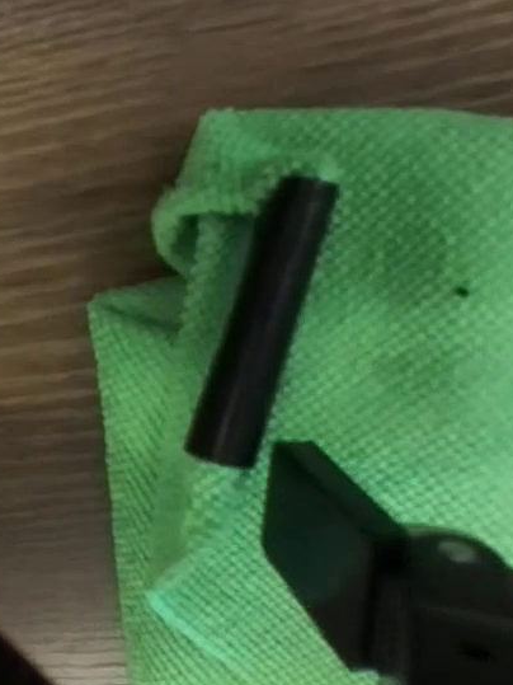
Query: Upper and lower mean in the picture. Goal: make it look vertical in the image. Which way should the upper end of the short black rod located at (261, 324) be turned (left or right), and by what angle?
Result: turn it left by 18 deg
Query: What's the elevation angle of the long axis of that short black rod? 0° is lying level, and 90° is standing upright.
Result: 14 deg
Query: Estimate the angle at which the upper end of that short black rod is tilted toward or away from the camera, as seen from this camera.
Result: 0 deg
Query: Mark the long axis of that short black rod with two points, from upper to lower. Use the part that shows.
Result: (310, 177) and (215, 464)
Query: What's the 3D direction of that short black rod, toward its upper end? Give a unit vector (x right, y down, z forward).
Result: [0.29, -0.96, -0.02]
